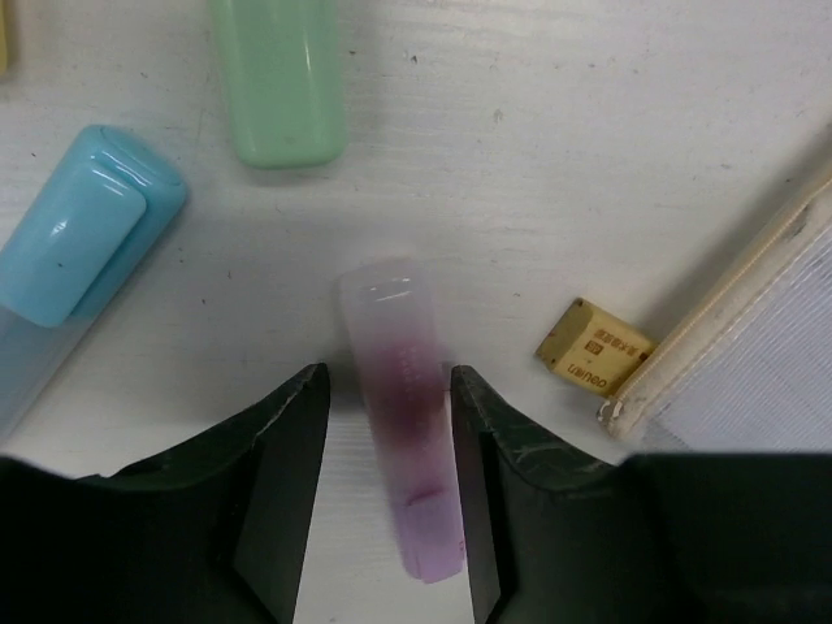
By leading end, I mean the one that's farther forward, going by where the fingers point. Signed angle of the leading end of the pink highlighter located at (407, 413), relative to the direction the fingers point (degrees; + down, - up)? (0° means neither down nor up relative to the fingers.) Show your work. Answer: Ends: upper (377, 263); lower (440, 580)
Axis, lower to upper (right, down, forward): [-0.15, -0.89, -0.42]
Fingers: [0.00, -0.77, 0.64]
Result: -65
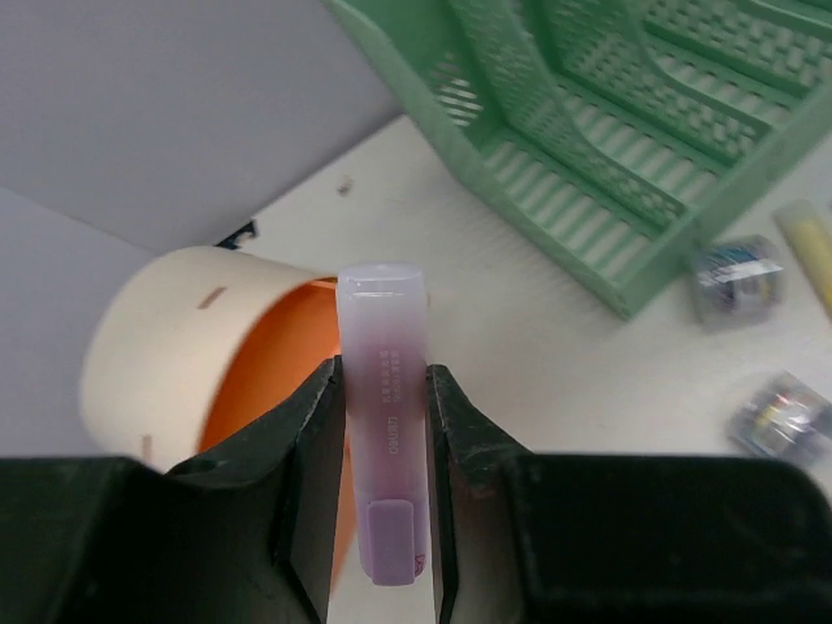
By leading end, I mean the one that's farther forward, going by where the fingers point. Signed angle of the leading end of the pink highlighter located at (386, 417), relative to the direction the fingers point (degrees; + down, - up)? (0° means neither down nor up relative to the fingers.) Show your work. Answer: Ends: upper (378, 265); lower (395, 585)
Axis, lower to upper (right, down, forward): [-0.02, -0.94, -0.35]
Fingers: [0.00, -0.77, 0.64]
Result: -60
